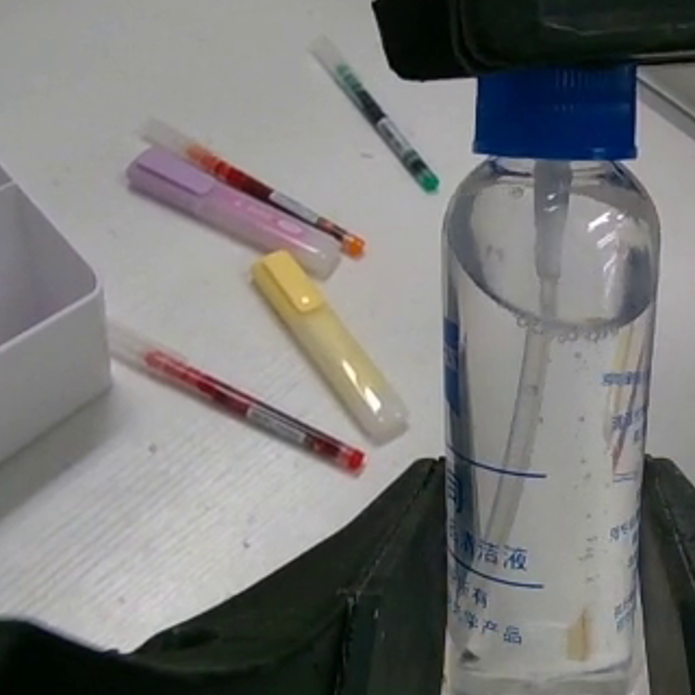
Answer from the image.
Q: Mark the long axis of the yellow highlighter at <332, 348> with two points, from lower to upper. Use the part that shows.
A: <396, 436> and <265, 256>
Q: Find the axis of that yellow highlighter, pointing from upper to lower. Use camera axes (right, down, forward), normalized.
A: (0.54, 0.77, -0.35)
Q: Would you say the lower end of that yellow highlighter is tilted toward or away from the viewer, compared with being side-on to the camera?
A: Toward
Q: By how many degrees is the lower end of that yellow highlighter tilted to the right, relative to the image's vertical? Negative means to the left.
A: 36
